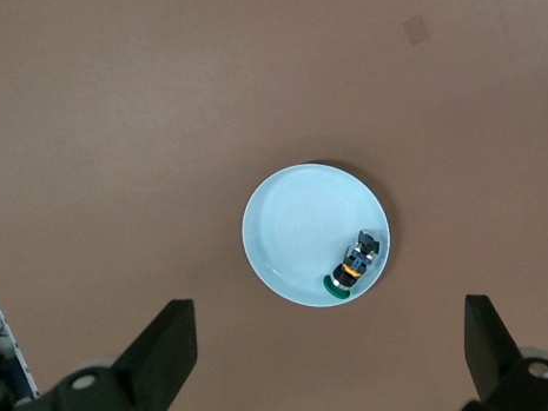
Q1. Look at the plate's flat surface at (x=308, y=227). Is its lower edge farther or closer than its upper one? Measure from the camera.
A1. farther

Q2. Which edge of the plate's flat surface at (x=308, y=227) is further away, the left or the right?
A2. left

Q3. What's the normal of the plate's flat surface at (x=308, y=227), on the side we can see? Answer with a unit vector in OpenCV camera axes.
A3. x=-0.30, y=0.31, z=-0.90

